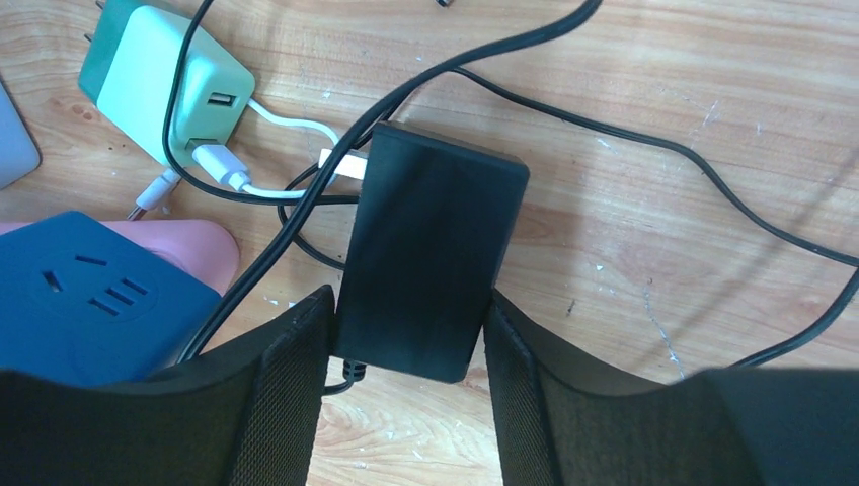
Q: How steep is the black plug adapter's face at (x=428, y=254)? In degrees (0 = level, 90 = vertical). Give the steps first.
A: Normal (right, down, forward): (0.01, 0.30, -0.95)
Up: (-0.23, 0.23, -0.94)
Result: 14°.
